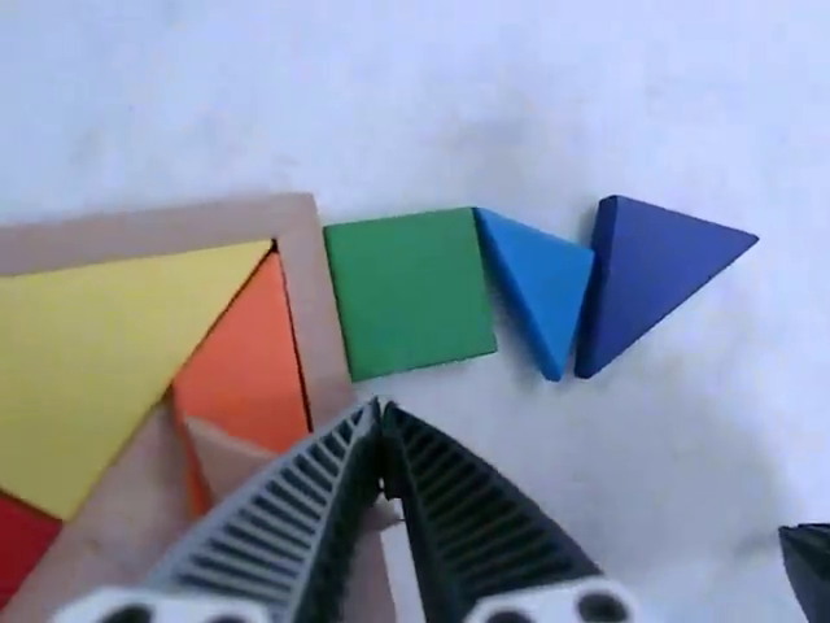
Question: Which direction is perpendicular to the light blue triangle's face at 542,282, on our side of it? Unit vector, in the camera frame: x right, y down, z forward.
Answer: (0.28, 0.00, -0.96)

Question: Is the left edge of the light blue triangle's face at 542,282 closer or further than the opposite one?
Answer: Closer.

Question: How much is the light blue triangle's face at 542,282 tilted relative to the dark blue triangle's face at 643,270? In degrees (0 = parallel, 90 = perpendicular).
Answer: 3°.

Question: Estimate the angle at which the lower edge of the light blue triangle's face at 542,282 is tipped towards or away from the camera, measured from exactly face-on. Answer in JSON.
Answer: {"direction": "towards", "degrees": 3}

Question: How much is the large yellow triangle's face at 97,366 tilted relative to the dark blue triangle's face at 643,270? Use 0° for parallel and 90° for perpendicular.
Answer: 3°.

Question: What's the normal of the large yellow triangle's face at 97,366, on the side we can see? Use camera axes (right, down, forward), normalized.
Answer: (0.29, 0.01, -0.96)

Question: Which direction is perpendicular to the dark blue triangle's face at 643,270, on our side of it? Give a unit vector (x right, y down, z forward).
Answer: (0.24, 0.02, -0.97)

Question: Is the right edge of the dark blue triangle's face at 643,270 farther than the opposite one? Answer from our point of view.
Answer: Yes.

